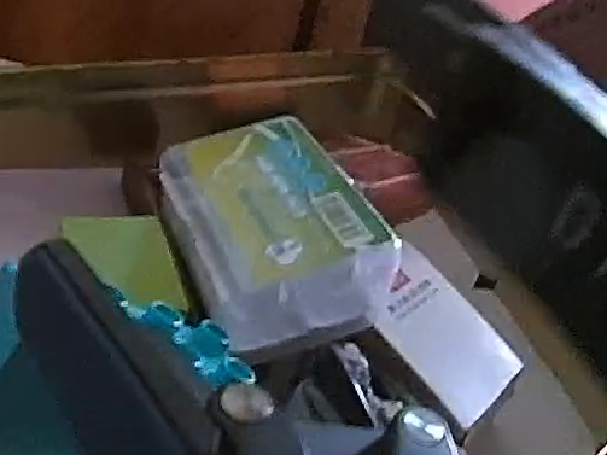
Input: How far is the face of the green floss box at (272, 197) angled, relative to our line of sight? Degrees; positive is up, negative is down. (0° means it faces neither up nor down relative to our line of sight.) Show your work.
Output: Normal (right, down, forward): (0.10, -0.80, -0.59)
Result: 56
